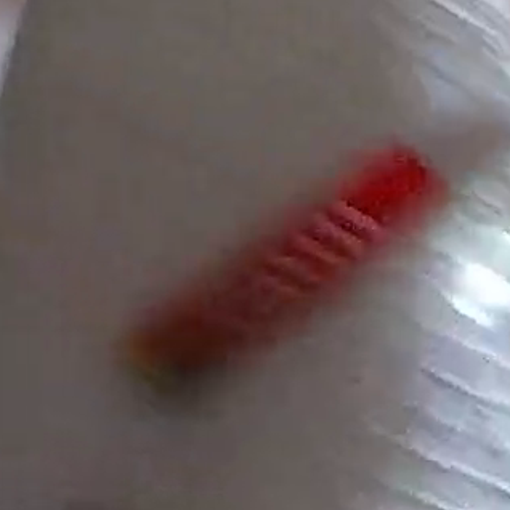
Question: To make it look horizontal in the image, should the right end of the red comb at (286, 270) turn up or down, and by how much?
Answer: Turn it 37 degrees down

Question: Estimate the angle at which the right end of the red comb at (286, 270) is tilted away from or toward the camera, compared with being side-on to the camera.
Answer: 23 degrees away

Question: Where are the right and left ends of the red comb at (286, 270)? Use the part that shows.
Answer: (429, 157) and (136, 374)

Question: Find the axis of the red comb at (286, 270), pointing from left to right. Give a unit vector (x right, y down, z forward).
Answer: [0.75, -0.55, 0.37]

